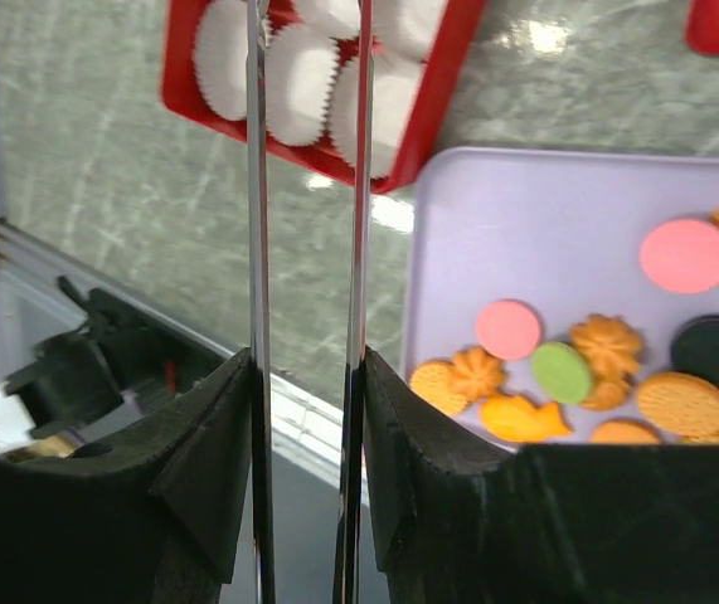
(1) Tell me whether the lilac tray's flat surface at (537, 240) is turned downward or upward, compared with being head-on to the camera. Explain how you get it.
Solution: Normal (right, down, forward): [-0.43, 0.30, -0.85]
Result: Down.
